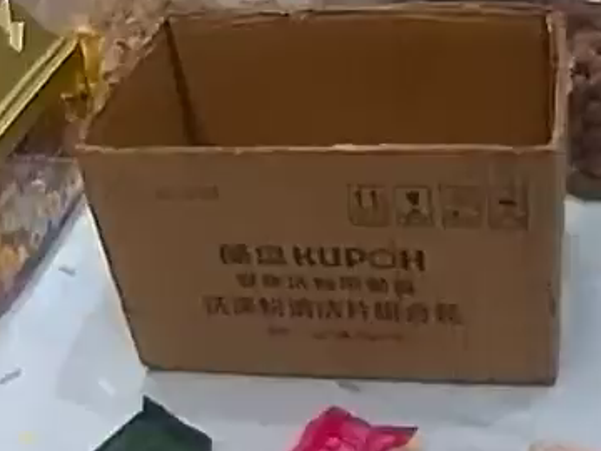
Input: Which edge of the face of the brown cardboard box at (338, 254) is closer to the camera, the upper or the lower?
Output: the upper edge
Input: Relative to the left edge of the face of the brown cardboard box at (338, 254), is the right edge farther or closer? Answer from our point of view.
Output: closer
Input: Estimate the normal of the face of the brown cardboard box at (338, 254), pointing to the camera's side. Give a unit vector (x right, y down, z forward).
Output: x=-0.22, y=0.62, z=-0.75
